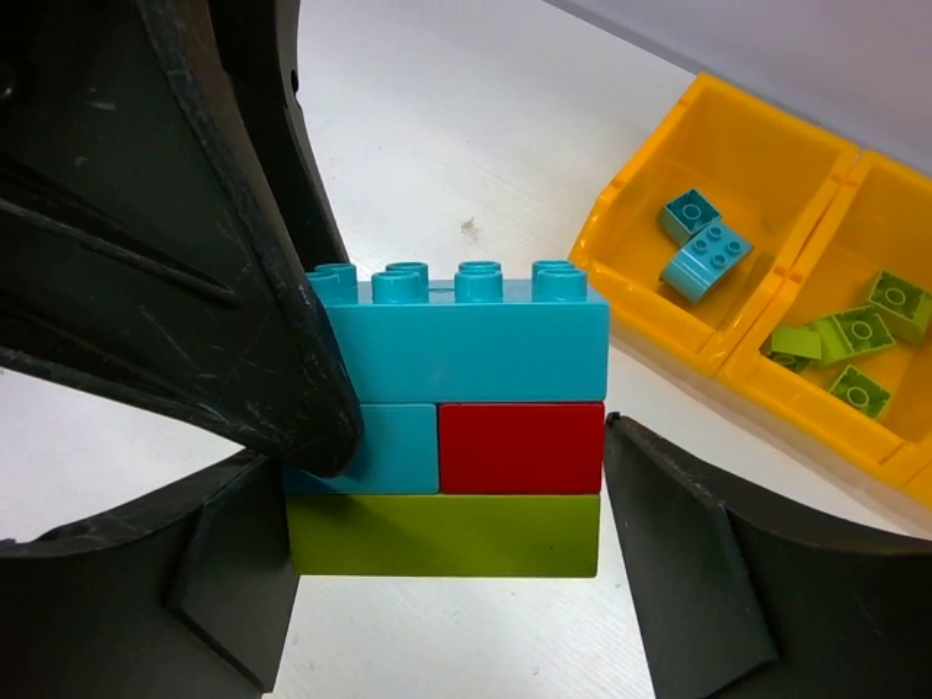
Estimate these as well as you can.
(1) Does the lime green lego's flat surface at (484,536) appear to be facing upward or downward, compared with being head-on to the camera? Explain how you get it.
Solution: Normal (right, down, forward): x=-0.04, y=0.34, z=-0.94
Result: downward
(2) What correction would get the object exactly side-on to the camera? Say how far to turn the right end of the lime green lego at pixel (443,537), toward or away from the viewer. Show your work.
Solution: Ends: right (601,537); left (284,536)
Axis, left to right (right, down, forward): x=1.00, y=-0.02, z=-0.06
Result: turn it 6° away from the viewer
